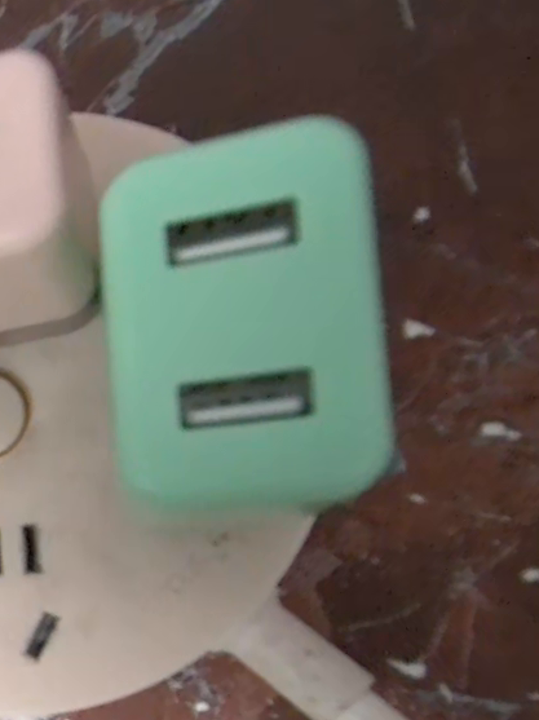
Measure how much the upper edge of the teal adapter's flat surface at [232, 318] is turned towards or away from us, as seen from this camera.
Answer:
Away from us by 12°
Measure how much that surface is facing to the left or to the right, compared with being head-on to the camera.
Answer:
To the right by 2°
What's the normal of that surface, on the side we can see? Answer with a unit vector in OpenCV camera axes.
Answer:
[0.07, -0.18, -0.98]
